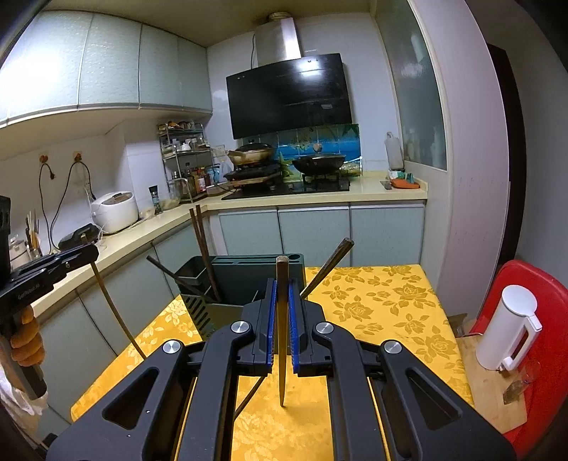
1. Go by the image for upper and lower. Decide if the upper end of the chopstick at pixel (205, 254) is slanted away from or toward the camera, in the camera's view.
Toward
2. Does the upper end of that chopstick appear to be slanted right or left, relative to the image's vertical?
Left
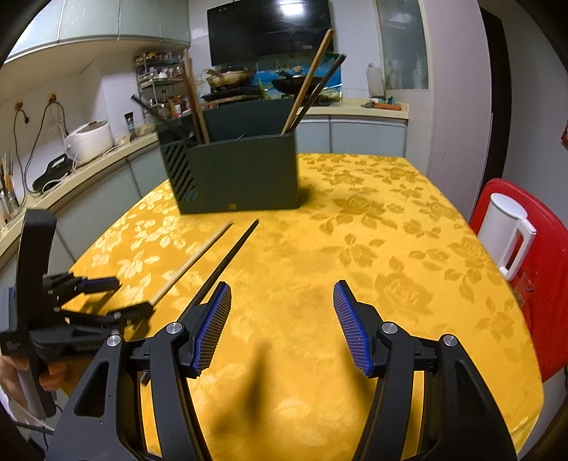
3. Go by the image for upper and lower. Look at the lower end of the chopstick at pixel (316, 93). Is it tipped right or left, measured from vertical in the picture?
Left
